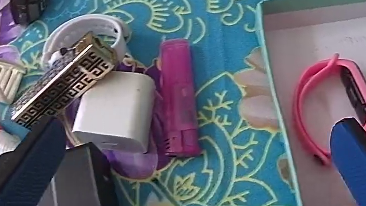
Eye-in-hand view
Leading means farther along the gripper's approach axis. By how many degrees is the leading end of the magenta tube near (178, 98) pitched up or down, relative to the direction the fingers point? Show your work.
Ends: upper (174, 38); lower (183, 157)
Axis, lower to upper (right, down, forward): [-0.08, -0.88, 0.47]
Fingers: [0.03, -0.49, 0.87]
Result: up by 33°
